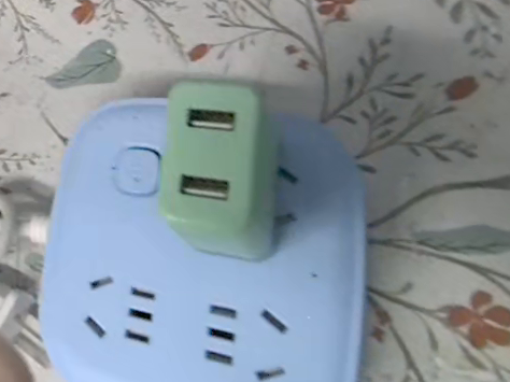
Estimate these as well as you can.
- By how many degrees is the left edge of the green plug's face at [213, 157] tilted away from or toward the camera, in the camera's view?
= 10 deg away.
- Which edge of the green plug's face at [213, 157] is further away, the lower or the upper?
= Upper.
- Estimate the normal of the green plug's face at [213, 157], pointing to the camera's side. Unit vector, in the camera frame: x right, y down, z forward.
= (-0.12, -0.21, -0.97)
